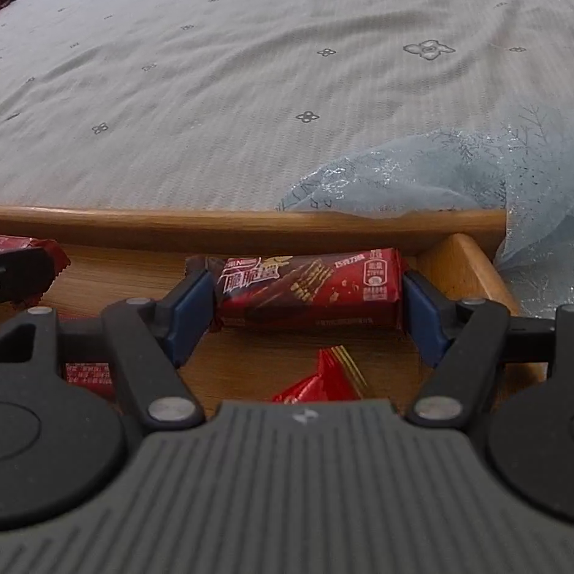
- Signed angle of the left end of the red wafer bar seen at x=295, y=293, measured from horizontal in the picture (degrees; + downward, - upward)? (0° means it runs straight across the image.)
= 3
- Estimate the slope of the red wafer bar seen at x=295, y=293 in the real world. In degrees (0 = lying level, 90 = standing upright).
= 3 degrees
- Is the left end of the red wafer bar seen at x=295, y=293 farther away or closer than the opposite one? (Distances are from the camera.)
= Farther away
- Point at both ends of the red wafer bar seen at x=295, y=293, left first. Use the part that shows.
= x=187, y=296 and x=402, y=284
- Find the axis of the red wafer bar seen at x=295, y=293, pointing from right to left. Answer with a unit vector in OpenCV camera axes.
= x=-0.97, y=0.06, z=0.23
